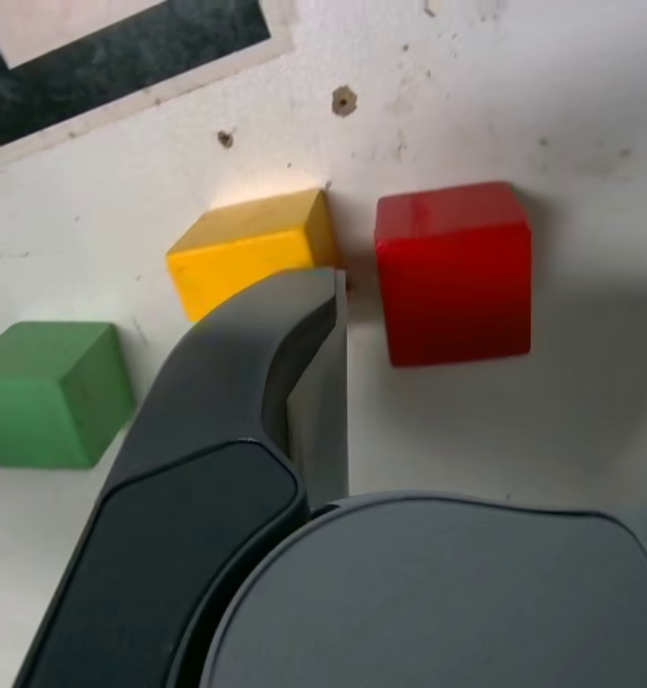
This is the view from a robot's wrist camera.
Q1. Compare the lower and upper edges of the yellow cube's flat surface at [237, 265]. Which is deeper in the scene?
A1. Lower.

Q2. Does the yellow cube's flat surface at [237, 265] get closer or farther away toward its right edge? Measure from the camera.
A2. Closer.

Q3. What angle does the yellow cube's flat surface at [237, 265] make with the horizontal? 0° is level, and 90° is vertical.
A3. 3 degrees.

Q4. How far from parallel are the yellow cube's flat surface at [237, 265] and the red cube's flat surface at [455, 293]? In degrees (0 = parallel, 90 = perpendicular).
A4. 1 degree.

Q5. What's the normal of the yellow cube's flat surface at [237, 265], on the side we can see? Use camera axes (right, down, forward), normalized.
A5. x=-0.11, y=0.48, z=-0.87

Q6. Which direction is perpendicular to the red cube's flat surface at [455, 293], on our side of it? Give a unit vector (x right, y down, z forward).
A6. x=-0.10, y=0.50, z=-0.86

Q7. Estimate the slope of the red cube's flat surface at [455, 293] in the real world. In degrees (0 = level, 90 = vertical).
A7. 2 degrees.

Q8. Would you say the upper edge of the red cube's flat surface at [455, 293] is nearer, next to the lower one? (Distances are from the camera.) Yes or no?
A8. Yes.

